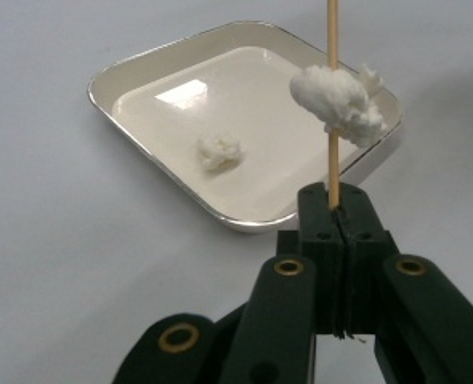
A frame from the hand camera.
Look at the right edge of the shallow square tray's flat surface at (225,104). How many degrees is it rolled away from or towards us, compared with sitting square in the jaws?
away by 9°
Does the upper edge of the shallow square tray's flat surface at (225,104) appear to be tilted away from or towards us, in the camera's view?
away
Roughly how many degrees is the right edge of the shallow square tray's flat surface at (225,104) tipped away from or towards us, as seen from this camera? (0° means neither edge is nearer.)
away by 2°
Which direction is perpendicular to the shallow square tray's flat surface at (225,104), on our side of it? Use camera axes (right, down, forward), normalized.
(0.03, -0.61, -0.79)
